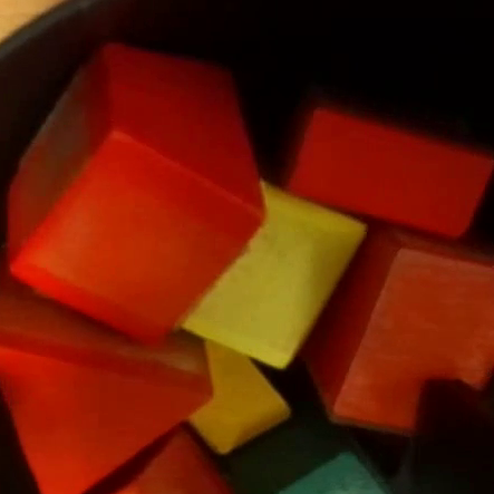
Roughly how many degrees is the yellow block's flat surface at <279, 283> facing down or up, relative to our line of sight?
down by 25 degrees
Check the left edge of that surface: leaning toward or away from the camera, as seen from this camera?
toward
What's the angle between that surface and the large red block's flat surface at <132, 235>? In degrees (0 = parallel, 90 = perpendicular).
10 degrees
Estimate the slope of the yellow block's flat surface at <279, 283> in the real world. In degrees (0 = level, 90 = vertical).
5 degrees
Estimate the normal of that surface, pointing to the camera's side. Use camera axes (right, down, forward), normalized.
(0.12, 0.37, -0.92)
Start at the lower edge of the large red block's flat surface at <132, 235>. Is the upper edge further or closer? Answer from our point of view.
closer
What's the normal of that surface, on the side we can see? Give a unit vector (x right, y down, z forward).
(0.11, 0.52, -0.85)
